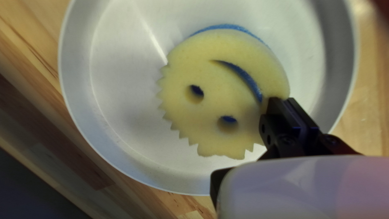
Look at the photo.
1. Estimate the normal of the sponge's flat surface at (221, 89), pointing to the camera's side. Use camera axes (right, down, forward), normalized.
x=-0.33, y=0.48, z=-0.81
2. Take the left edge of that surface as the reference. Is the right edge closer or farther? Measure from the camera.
Closer.
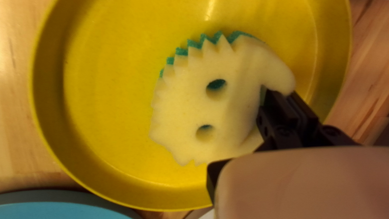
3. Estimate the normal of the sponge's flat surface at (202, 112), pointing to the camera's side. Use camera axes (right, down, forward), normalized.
x=0.09, y=0.44, z=-0.89
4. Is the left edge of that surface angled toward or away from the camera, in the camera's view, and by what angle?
8 deg toward.
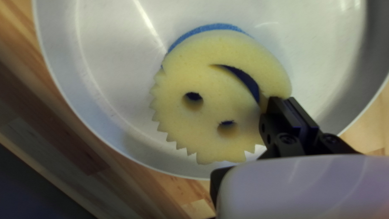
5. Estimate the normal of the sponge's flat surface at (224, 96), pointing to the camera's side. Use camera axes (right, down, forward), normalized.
x=-0.14, y=0.50, z=-0.85
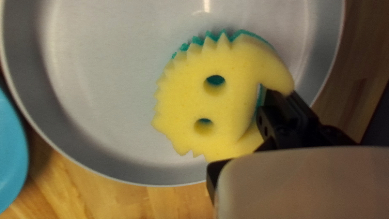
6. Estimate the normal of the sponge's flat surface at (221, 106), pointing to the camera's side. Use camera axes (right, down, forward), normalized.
x=-0.07, y=0.45, z=-0.89
